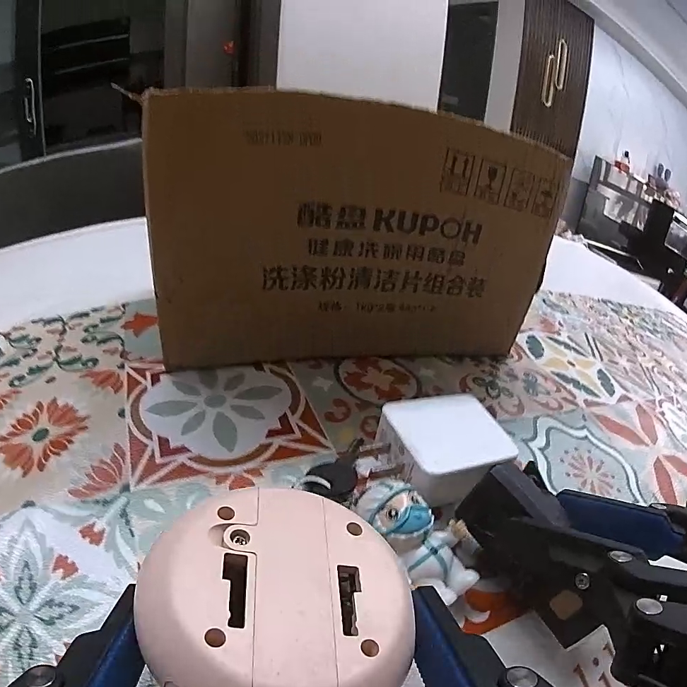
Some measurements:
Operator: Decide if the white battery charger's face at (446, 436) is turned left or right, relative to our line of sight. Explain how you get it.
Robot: Normal (right, down, forward): [0.14, -0.86, -0.50]
Result: Right.
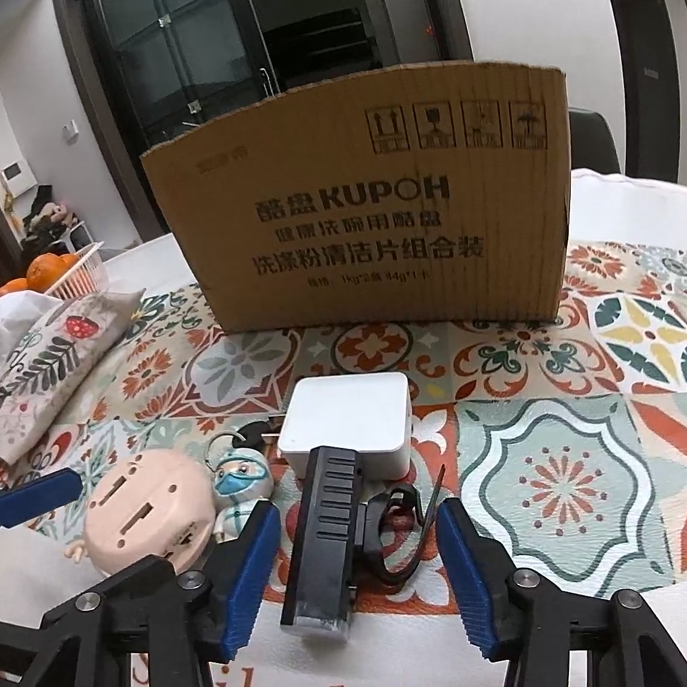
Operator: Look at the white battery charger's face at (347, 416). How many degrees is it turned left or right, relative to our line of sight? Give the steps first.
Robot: Normal (right, down, forward): [-0.23, -0.76, -0.61]
Result: 16 deg left.
